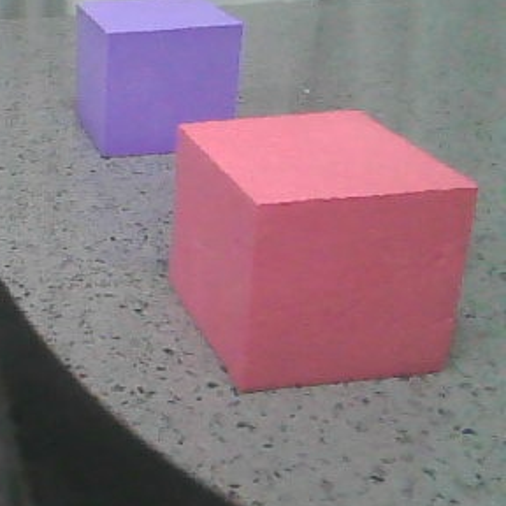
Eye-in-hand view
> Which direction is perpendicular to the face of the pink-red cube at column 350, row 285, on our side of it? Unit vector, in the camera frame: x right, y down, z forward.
[0.37, 0.47, -0.80]
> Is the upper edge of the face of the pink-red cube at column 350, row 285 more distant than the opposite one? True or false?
False.
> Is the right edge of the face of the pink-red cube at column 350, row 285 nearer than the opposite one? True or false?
False.
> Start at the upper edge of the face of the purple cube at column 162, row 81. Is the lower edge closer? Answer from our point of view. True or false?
False.
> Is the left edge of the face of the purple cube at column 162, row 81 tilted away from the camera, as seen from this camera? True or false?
False.
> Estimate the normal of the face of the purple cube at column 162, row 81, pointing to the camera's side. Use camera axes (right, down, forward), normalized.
[0.36, 0.49, -0.80]
